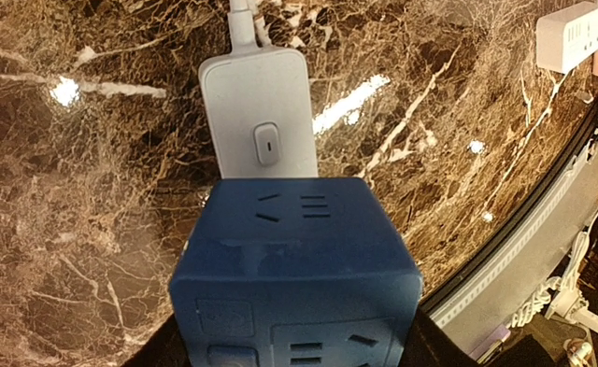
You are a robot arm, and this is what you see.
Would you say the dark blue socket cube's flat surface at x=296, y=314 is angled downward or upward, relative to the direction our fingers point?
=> Upward.
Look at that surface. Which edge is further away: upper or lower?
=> The lower edge.
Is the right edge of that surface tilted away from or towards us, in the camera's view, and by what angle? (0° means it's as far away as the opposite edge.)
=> Away from us by 4 deg.
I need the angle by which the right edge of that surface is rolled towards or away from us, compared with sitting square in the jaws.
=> Away from us by 2 deg.
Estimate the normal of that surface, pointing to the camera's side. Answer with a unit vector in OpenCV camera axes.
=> (0.06, 0.37, -0.93)
